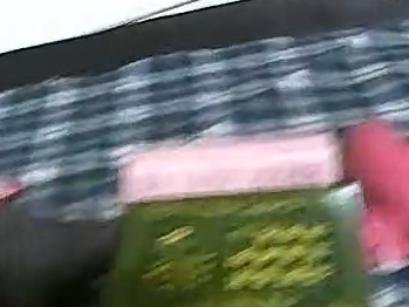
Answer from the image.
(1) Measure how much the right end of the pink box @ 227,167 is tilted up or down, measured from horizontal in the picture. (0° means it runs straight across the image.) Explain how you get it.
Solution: Ends: right 340,157; left 114,181
Result: 6° up
